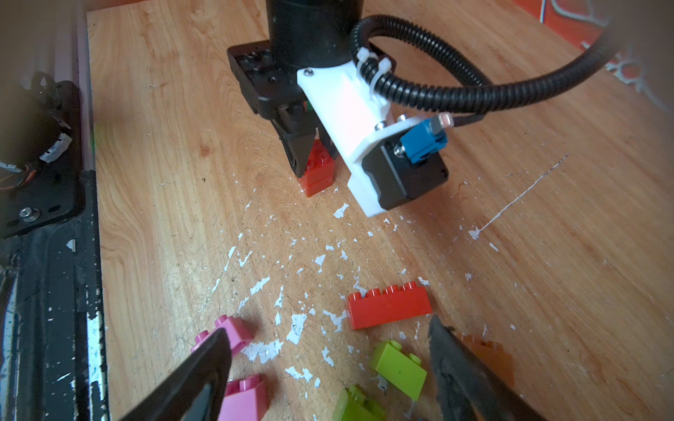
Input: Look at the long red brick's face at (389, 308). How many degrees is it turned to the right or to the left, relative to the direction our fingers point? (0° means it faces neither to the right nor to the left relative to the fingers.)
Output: 2 deg right
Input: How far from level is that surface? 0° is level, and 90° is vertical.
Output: 12 deg
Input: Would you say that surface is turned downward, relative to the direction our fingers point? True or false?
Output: False
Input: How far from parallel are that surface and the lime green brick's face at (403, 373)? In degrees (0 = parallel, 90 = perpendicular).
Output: 11 deg
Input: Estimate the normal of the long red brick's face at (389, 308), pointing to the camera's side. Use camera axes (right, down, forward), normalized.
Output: [0.05, -0.23, -0.97]
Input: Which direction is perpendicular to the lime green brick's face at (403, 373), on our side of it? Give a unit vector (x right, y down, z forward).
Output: [0.01, -0.41, -0.91]
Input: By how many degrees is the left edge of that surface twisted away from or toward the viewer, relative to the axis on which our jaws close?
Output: 1 deg away
